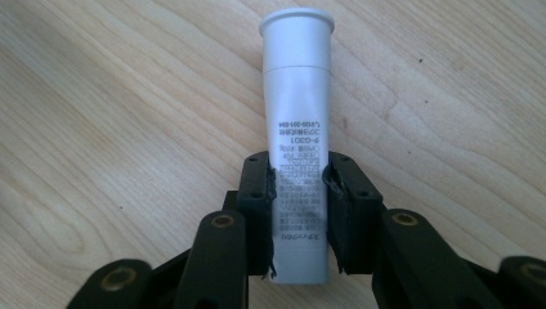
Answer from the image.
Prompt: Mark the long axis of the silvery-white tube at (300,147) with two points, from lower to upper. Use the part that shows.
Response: (303,283) and (295,8)

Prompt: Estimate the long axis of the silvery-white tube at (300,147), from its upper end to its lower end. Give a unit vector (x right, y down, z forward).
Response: (0.04, 0.99, 0.13)

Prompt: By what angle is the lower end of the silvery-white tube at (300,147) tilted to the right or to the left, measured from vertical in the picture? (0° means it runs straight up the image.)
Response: 2° right

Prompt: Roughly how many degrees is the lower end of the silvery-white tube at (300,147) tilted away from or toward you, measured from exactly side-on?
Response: 7° away

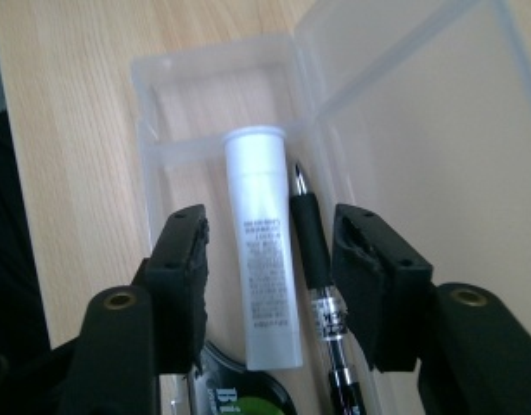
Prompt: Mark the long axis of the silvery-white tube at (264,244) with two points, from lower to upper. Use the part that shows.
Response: (273,368) and (255,127)

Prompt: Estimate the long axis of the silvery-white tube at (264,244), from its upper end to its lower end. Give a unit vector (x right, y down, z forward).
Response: (0.07, 0.99, -0.14)

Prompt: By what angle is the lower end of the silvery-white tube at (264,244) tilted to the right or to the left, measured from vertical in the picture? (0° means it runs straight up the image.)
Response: 4° right

